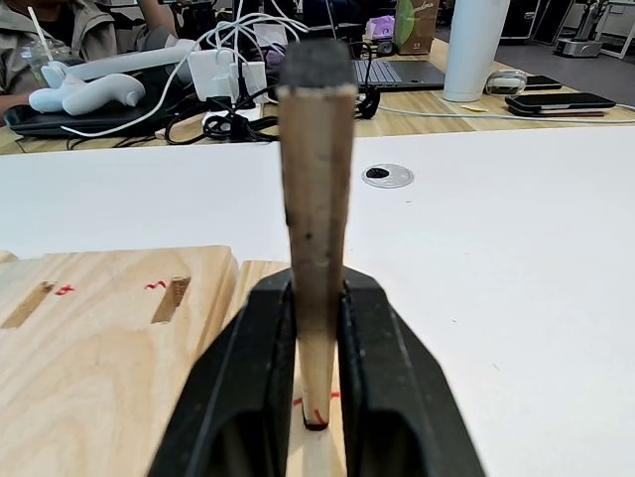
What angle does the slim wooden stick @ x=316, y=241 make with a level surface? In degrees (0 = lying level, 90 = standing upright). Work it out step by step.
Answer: Ends: upper x=316, y=40; lower x=315, y=428
Axis, lower to upper (right, down, forward): (0.00, -0.81, -0.59)
Up: (-0.04, -0.80, -0.60)
Result: 87 degrees
